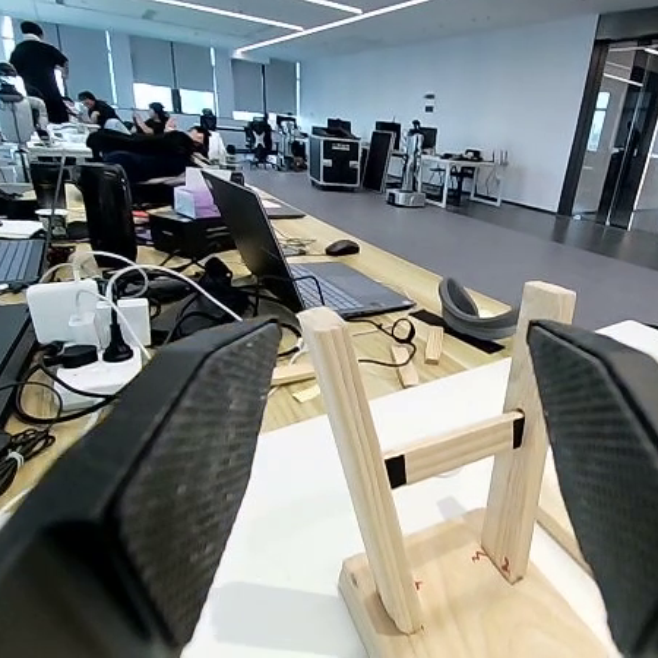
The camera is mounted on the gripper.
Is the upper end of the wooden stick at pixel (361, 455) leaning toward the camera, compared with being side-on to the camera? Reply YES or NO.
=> YES
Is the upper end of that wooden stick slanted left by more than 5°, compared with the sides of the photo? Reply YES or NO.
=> YES
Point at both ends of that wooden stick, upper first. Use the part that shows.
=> (322, 307) and (407, 635)
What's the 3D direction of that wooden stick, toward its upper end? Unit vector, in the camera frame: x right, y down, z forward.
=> (-0.23, -0.89, -0.40)
